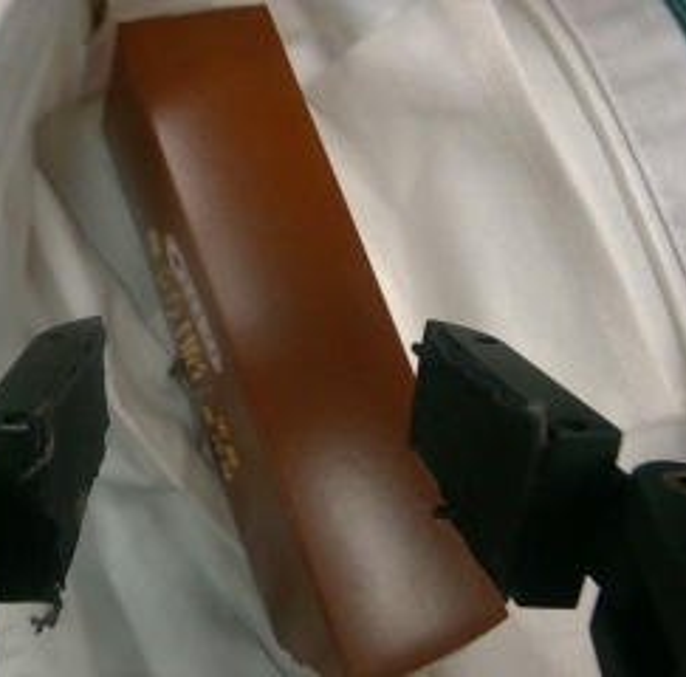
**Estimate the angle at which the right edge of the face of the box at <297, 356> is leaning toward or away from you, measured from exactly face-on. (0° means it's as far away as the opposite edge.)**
20° away from me

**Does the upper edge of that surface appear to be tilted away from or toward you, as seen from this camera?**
away from me

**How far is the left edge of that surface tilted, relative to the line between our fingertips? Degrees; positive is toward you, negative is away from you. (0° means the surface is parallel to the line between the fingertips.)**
10

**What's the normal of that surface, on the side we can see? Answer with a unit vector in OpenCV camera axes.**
x=0.40, y=-0.17, z=-0.90

